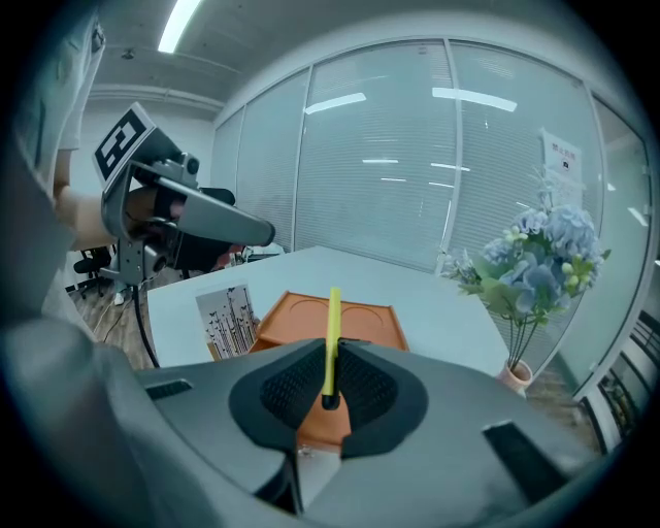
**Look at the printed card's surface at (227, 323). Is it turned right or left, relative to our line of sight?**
right

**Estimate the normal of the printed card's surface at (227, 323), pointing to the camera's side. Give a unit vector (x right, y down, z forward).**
[0.75, 0.07, -0.66]

